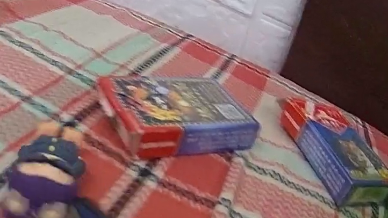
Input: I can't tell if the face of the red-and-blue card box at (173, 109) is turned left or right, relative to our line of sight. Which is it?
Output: right
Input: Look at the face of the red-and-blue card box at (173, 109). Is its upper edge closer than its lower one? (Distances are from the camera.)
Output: nope
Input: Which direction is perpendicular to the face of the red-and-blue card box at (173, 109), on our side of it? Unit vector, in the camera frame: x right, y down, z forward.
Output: (0.31, -0.83, -0.45)
